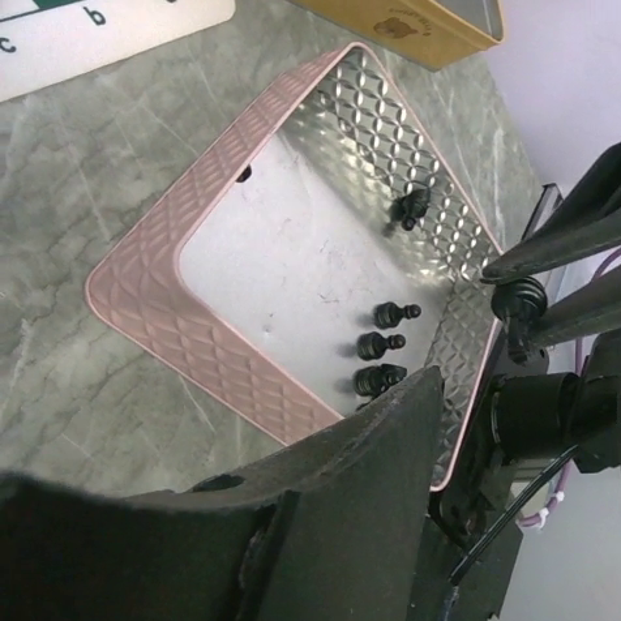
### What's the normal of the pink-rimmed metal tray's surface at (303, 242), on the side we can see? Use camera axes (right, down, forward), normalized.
x=0.68, y=-0.14, z=-0.72

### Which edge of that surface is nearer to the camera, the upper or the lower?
The lower edge.

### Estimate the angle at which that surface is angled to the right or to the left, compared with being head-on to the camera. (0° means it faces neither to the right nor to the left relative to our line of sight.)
To the right by 43°.

